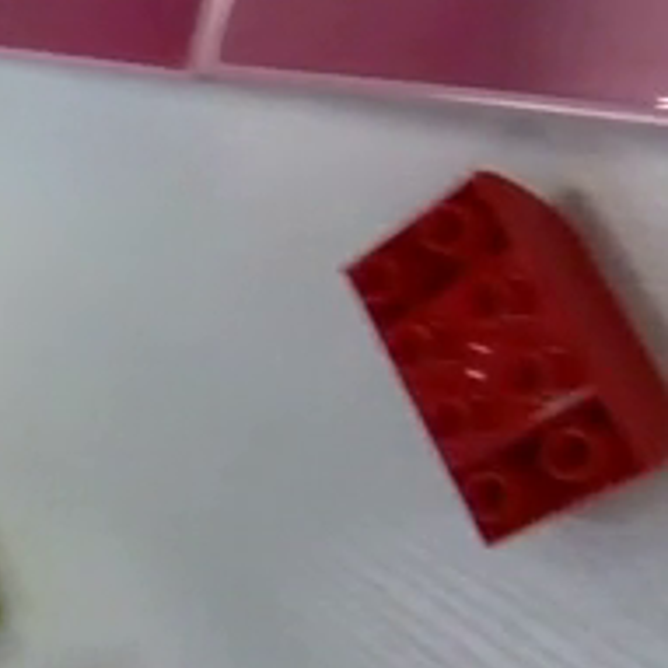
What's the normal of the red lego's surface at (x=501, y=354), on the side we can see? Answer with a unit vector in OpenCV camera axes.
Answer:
(-0.58, -0.02, -0.81)
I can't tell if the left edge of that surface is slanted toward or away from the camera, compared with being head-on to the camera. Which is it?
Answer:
Away from the camera.
